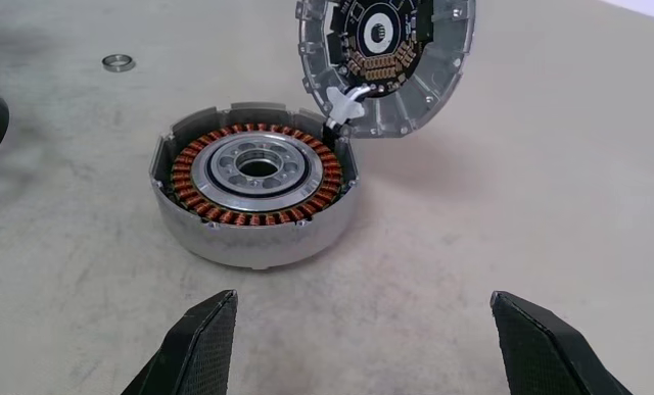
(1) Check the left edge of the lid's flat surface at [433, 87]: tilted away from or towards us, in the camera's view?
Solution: Away.
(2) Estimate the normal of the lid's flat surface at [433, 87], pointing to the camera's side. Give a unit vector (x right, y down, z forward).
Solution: (-0.66, 0.16, -0.74)
